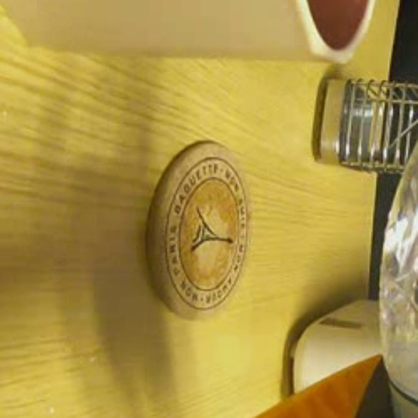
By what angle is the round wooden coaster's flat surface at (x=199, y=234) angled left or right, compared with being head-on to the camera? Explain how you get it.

Normal (right, down, forward): (0.85, 0.05, -0.52)
Result: Right by 58 degrees

